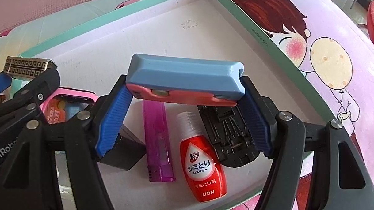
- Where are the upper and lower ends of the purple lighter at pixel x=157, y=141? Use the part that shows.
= x=152, y=99 and x=163, y=182
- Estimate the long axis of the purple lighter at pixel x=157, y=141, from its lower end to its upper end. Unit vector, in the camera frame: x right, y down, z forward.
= (-0.18, -0.90, 0.39)
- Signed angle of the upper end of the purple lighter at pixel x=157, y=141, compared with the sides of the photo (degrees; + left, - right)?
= 7
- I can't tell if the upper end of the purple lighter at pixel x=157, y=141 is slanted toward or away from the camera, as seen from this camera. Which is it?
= Away
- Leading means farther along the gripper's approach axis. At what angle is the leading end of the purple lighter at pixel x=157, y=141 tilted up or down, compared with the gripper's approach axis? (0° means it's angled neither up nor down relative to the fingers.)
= 28° up
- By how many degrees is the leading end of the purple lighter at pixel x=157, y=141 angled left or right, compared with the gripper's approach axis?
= 11° left
